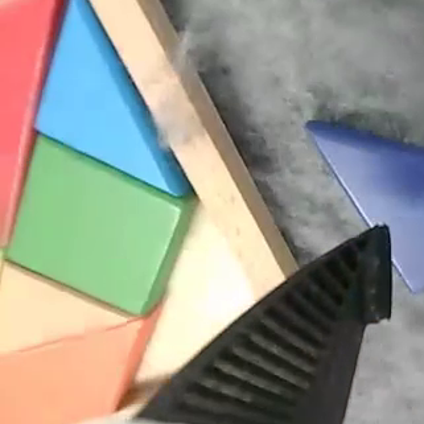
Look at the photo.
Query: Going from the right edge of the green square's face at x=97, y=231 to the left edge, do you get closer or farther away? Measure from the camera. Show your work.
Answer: Normal (right, down, forward): [-0.37, 0.43, -0.82]
Result: farther away
